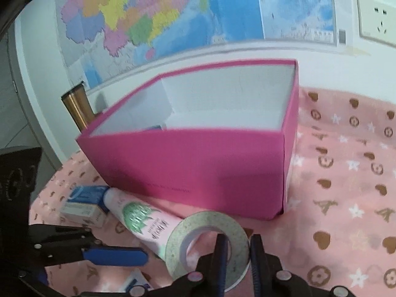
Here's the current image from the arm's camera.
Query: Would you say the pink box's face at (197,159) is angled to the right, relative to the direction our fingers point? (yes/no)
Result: no
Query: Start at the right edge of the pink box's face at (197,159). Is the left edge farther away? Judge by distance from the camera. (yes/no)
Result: yes
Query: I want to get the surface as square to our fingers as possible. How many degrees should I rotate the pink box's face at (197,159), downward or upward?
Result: turn it 38° up
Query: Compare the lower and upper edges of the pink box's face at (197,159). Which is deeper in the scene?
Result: lower
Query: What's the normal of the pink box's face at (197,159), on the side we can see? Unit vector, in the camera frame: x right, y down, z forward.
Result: x=-0.43, y=0.61, z=-0.66
